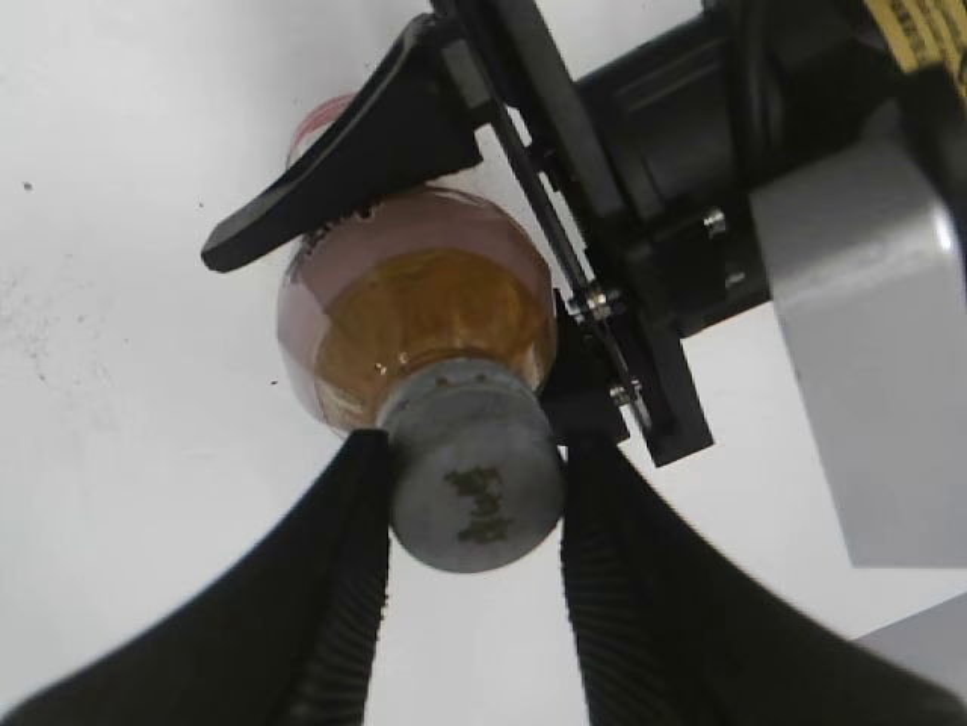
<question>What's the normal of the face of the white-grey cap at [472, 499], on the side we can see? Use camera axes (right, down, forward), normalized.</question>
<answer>[0.12, 0.25, -0.96]</answer>
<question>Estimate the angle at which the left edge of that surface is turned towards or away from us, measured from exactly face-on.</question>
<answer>7 deg towards</answer>
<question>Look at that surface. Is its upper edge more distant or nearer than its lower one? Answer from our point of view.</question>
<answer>nearer</answer>
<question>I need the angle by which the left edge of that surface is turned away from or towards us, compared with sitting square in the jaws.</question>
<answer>6 deg towards</answer>
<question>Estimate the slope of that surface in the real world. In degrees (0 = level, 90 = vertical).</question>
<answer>14 deg</answer>
